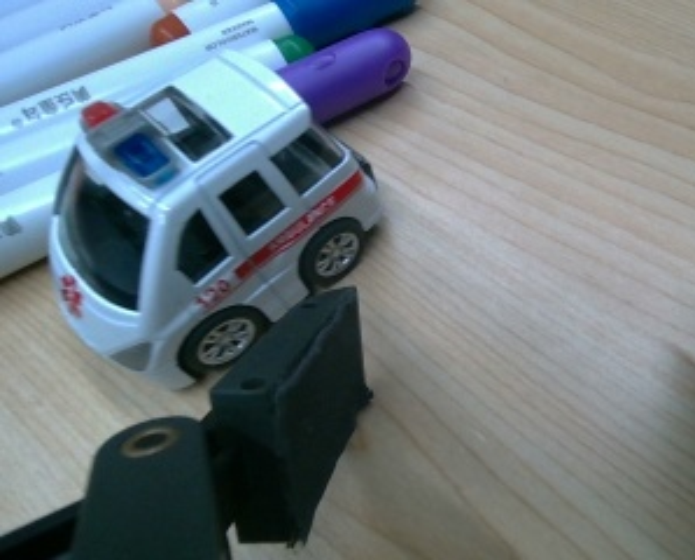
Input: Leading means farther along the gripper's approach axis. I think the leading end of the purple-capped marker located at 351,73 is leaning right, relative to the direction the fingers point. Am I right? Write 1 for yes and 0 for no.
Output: 1
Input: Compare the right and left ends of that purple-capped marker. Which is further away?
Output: The right end.
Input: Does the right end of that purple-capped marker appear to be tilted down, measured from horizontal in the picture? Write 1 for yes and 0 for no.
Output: 0
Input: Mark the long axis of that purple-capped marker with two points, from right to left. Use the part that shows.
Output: 407,45 and 293,102
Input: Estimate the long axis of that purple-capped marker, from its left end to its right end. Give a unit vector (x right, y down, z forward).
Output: x=0.83, y=-0.55, z=0.08
